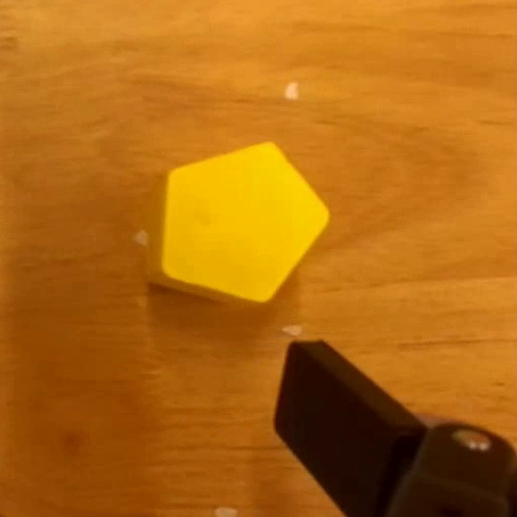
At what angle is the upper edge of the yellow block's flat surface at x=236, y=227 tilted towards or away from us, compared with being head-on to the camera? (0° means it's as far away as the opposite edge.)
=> 5 deg away
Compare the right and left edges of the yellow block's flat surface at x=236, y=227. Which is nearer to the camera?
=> left
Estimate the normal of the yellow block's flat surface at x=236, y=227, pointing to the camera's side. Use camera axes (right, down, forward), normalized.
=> (0.26, -0.04, -0.96)
